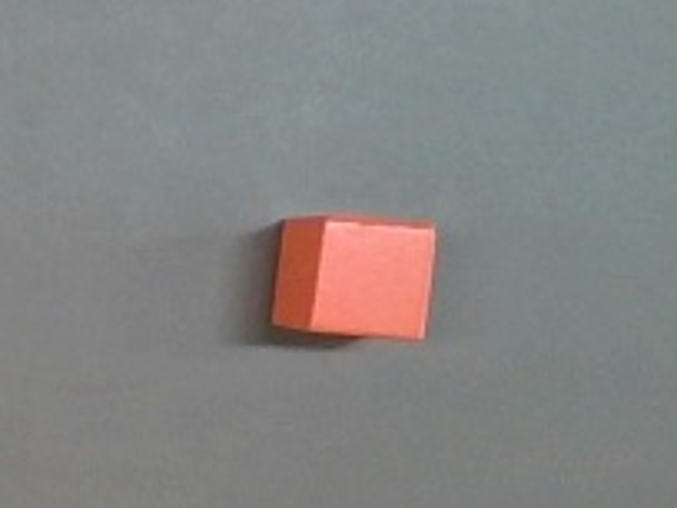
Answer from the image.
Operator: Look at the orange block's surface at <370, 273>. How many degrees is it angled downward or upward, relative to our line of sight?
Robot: 1 degree upward
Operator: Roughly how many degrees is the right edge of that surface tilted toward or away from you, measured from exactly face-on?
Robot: 25 degrees away from me
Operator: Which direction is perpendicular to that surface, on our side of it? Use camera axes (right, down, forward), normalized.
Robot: (0.40, -0.04, -0.92)
